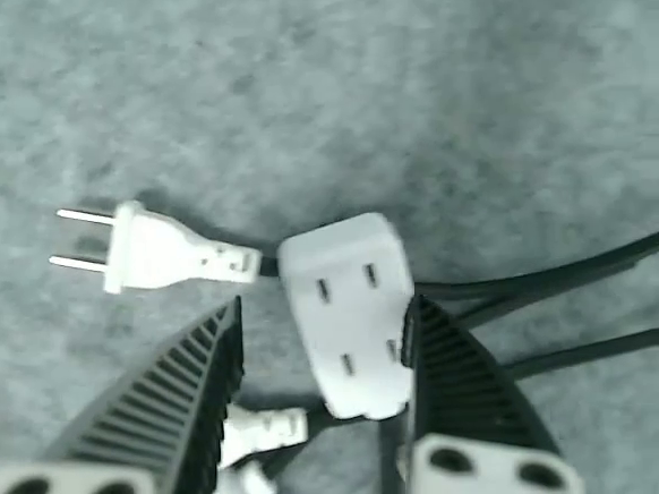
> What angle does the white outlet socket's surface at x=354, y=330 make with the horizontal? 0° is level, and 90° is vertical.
4 degrees
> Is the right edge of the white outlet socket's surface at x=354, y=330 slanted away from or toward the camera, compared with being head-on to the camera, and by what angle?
away by 8 degrees
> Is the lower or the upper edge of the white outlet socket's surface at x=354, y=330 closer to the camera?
upper
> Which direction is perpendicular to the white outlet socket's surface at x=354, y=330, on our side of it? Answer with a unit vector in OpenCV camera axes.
x=0.09, y=0.20, z=-0.98
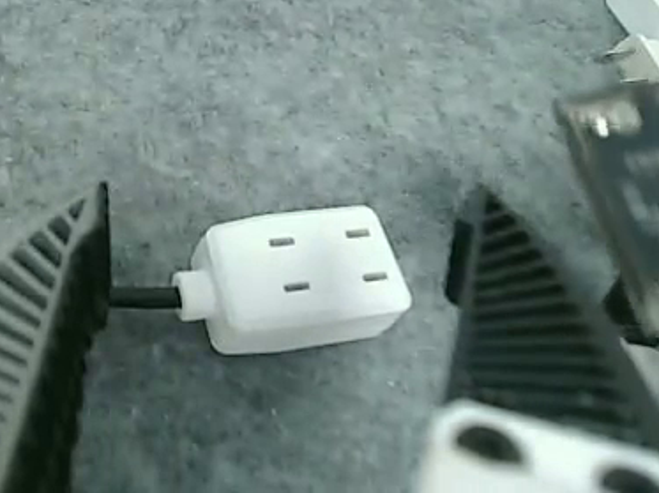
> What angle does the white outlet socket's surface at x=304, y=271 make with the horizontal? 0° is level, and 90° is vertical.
5 degrees
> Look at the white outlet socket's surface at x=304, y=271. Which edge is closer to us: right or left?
left
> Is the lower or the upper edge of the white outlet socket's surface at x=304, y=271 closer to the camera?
lower
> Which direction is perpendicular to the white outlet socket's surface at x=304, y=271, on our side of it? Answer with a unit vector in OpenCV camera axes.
x=0.33, y=-0.42, z=-0.85
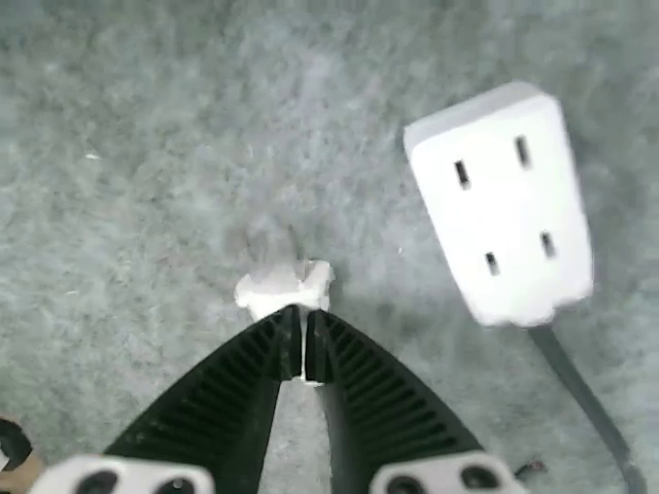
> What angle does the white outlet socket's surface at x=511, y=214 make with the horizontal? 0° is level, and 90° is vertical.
1 degree
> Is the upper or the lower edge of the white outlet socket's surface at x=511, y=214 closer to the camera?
upper
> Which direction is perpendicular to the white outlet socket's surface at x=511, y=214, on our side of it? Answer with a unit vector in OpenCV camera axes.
x=-0.09, y=0.44, z=-0.89
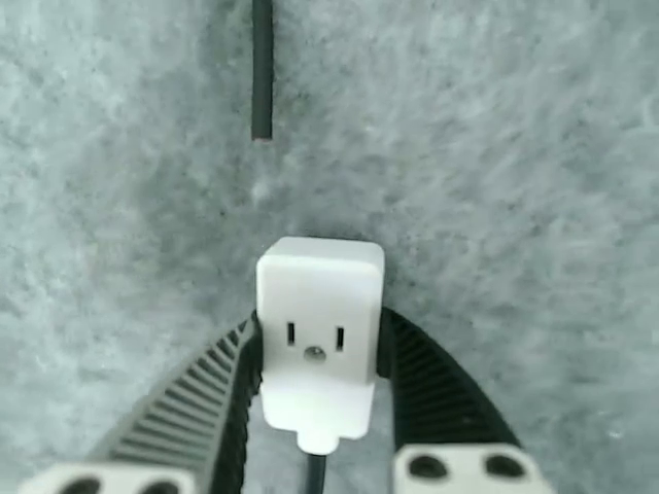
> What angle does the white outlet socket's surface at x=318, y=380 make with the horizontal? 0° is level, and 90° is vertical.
7 degrees
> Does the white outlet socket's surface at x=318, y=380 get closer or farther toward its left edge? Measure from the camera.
farther
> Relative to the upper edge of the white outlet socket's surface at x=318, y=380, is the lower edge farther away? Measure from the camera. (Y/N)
Y
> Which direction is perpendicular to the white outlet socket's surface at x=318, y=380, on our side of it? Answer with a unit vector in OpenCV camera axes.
x=-0.18, y=0.33, z=-0.93
